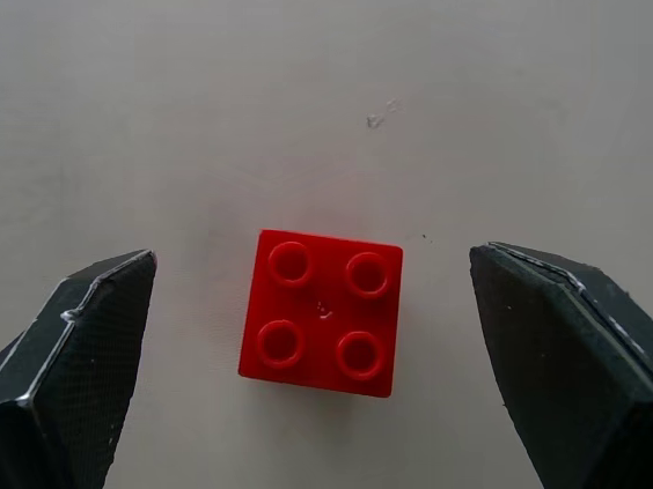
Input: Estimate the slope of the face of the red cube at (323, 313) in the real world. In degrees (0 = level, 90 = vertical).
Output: 6°.
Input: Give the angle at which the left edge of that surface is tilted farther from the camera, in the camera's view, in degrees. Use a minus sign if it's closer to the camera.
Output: -3
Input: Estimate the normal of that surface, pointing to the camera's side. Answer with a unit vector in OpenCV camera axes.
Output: (0.07, -0.11, -0.99)
